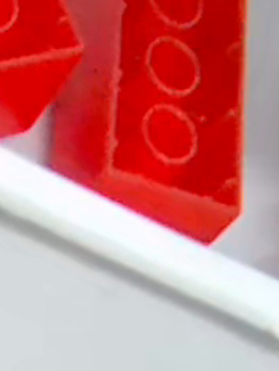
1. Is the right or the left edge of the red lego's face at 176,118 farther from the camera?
Right.
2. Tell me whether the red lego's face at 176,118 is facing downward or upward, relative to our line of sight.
Up.
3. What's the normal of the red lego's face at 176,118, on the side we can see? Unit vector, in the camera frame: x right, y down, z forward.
x=0.44, y=-0.58, z=-0.69
